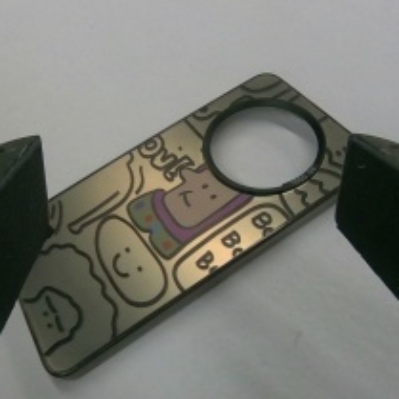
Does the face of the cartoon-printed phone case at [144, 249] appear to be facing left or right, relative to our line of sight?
Left.
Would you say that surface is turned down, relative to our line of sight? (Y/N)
N
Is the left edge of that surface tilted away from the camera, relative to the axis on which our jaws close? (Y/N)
Y
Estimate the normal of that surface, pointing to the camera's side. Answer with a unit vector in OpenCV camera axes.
x=-0.12, y=-0.49, z=-0.87
